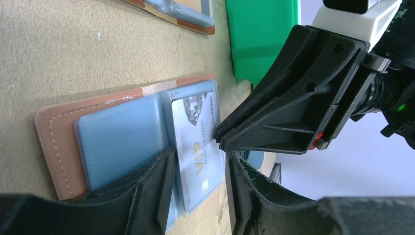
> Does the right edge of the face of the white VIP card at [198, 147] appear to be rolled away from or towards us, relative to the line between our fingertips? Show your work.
Normal (right, down, forward): x=0.81, y=0.06, z=-0.59
Line between the fingertips: x=1.00, y=0.01, z=0.00
Result: Away.
